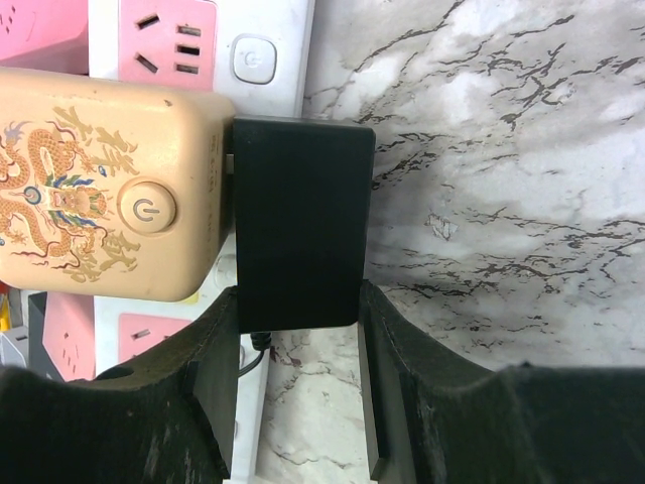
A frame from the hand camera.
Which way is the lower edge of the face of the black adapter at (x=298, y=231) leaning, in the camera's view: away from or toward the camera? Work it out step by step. Normal (right, down, forward): (0.17, 0.37, -0.91)
Result: away
